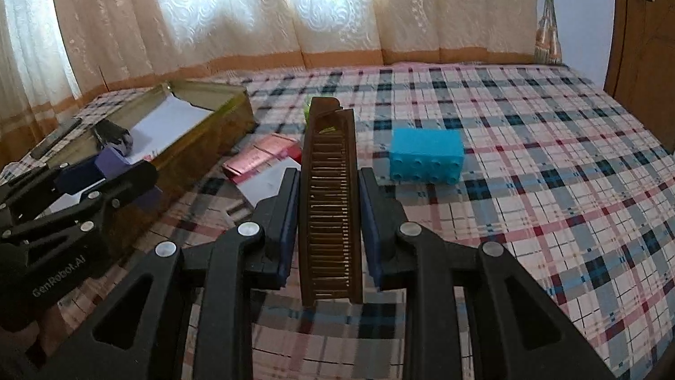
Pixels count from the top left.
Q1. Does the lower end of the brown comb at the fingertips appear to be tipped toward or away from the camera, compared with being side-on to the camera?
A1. toward the camera

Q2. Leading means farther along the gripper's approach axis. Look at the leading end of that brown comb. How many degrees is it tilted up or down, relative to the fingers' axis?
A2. up by 36 degrees

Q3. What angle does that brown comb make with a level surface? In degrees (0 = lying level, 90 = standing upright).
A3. 24 degrees

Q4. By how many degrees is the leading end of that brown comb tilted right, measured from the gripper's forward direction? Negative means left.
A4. -1

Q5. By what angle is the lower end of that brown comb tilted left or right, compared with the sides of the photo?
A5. right by 1 degree

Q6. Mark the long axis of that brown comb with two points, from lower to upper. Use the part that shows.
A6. (330, 307) and (327, 97)

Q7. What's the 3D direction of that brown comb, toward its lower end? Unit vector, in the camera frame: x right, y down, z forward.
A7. x=0.03, y=0.93, z=-0.36

